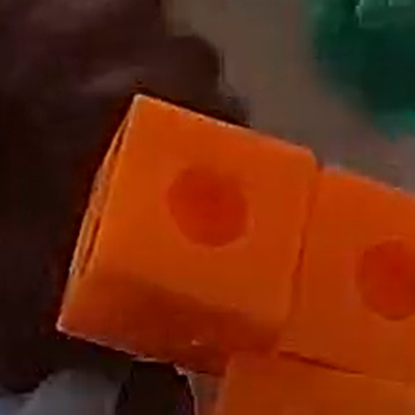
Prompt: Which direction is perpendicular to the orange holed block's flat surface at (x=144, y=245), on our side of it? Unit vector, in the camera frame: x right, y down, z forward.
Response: [0.24, -0.28, -0.93]

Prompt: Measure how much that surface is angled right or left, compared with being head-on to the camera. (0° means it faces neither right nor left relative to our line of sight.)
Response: Right by 11°.

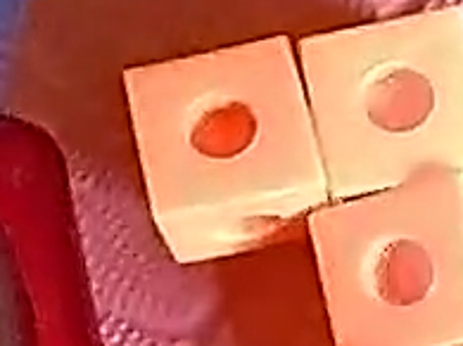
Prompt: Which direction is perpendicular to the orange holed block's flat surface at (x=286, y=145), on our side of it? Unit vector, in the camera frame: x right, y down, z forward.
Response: [-0.13, -0.23, -0.97]

